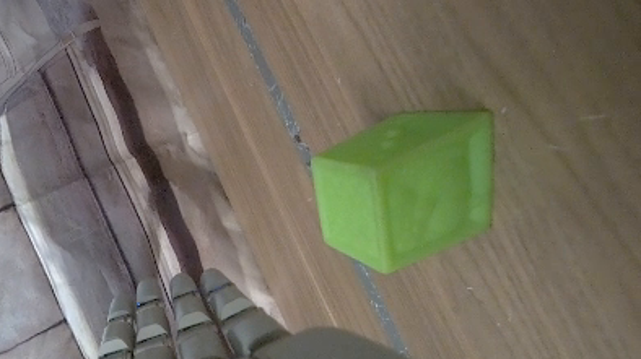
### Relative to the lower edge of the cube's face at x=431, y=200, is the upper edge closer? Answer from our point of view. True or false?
true

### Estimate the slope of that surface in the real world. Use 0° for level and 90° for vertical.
89 deg

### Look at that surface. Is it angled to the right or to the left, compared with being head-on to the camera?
right

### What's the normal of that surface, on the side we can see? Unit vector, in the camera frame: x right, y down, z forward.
x=0.53, y=0.12, z=-0.84

